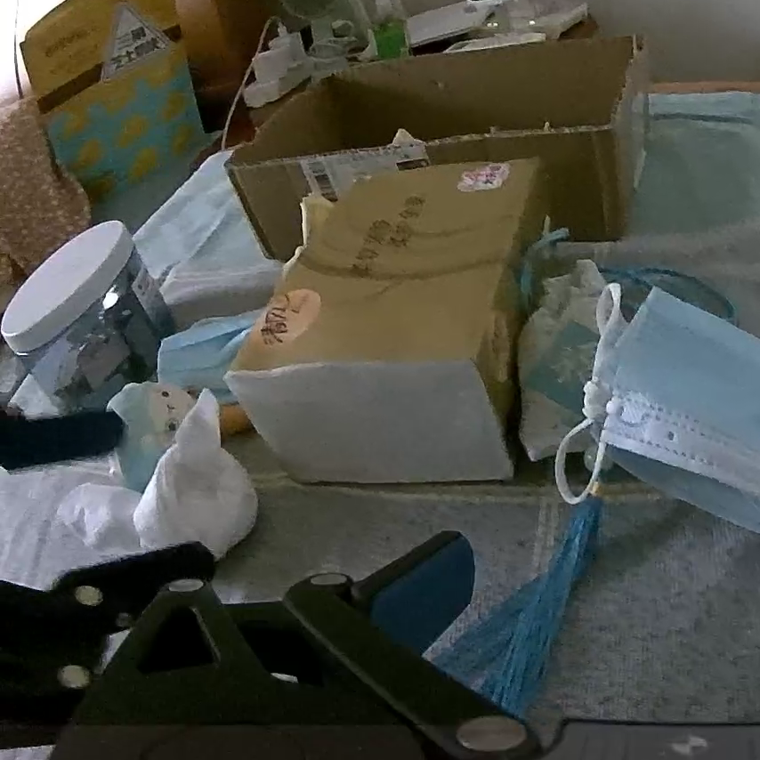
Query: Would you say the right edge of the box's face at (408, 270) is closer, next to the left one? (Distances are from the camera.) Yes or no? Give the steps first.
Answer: Normal (right, down, forward): [-0.33, -0.69, -0.64]
Result: yes
